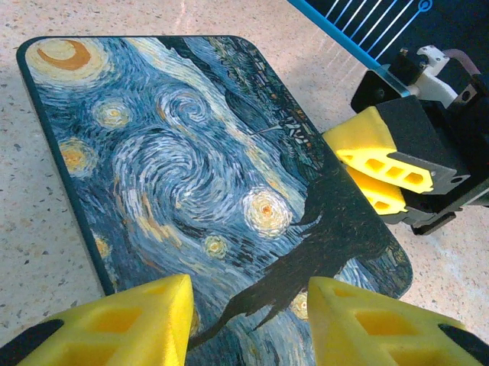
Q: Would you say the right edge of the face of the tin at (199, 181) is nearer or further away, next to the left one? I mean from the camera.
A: further away
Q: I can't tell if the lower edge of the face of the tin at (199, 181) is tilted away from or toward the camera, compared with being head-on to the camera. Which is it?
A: toward the camera
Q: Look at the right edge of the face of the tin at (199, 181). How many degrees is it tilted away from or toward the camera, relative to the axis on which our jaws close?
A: away from the camera by 22 deg
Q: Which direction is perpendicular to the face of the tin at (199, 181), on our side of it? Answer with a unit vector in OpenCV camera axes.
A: x=0.36, y=-0.49, z=-0.79
